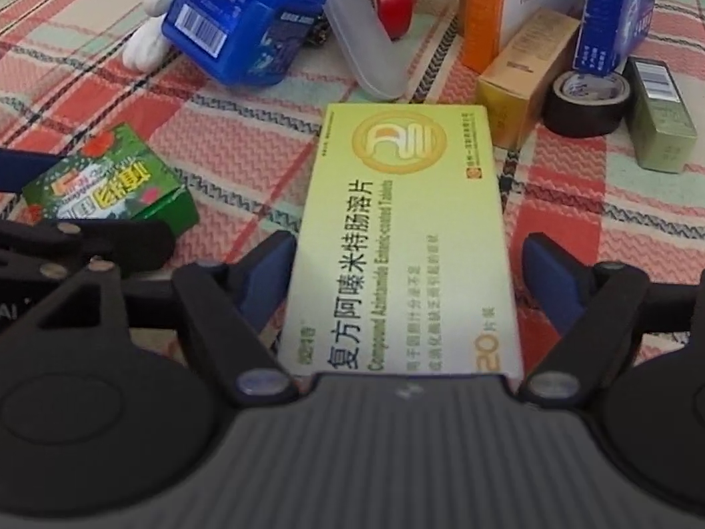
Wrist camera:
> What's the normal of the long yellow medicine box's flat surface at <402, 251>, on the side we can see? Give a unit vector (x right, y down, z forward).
x=-0.07, y=-0.56, z=-0.83
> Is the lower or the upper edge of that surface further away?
the upper edge
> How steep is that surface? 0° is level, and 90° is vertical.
1 degree
